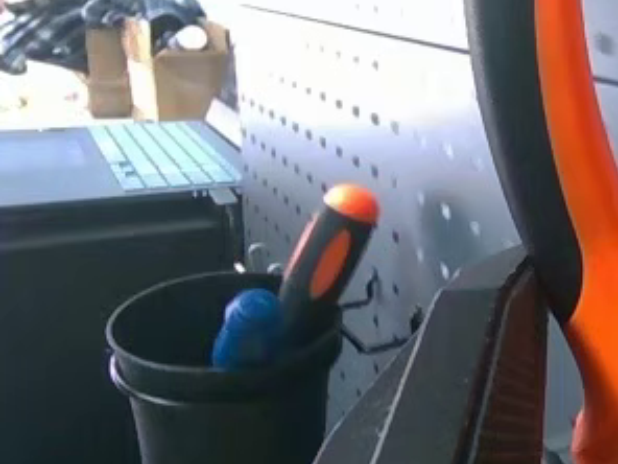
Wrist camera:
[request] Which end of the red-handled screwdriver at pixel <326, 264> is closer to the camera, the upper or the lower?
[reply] upper
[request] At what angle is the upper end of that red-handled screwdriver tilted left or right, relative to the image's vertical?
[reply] right by 22°
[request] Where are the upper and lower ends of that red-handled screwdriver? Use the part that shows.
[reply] <357, 186> and <294, 345>
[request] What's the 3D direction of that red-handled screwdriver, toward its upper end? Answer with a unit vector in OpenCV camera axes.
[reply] [0.32, -0.90, -0.28]
